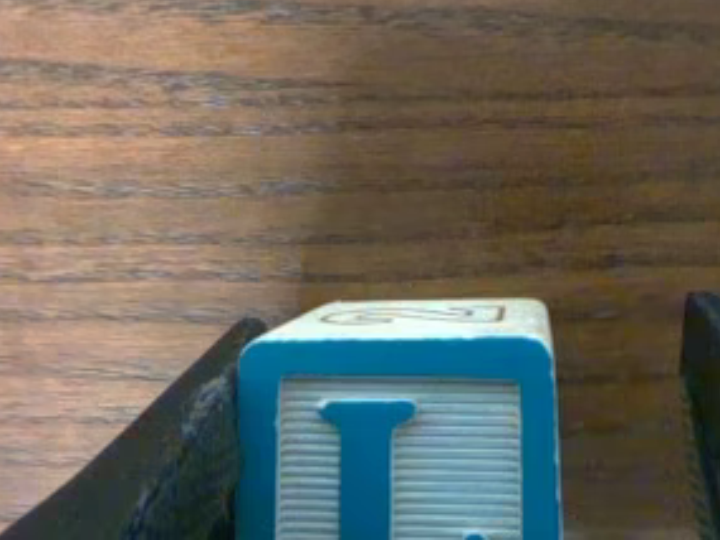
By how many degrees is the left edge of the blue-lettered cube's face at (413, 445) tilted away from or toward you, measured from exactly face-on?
Away by 9 degrees
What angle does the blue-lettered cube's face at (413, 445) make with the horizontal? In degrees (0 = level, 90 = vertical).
2 degrees
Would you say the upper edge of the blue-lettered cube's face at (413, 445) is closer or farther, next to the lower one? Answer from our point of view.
Closer
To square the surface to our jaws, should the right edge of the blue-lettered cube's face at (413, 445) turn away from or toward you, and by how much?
Turn it away from me by 5 degrees
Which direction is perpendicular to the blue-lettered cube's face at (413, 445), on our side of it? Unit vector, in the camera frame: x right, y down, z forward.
(-0.21, 0.11, -0.97)
